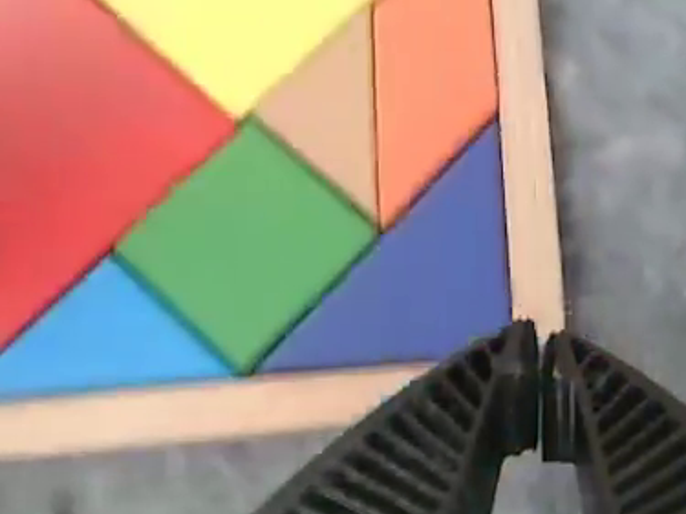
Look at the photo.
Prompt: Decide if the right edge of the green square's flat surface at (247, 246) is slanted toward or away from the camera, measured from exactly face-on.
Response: Toward

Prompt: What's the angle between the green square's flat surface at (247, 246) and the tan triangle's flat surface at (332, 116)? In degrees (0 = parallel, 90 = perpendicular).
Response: 0°

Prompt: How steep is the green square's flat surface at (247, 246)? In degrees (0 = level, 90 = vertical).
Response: 1°

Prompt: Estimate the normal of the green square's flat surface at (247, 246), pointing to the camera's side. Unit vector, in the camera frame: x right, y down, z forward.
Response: x=-0.18, y=-0.23, z=-0.96

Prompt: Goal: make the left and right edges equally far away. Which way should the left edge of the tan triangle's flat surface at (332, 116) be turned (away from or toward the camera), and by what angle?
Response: Turn it toward the camera by 11°

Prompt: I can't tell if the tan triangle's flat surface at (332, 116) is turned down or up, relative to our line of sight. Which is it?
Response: Up

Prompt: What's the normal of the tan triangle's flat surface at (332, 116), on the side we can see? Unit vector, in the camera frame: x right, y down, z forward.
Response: x=-0.18, y=-0.23, z=-0.96

